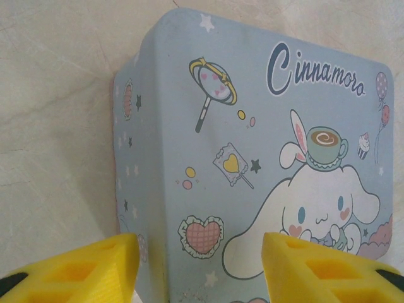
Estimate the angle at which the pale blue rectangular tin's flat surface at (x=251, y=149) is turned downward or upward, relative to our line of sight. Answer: 2° down
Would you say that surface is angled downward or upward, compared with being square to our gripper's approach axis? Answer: up
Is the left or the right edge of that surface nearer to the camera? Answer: left
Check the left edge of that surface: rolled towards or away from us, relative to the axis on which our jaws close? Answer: towards
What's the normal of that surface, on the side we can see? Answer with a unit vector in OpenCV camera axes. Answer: (0.55, 0.03, -0.84)
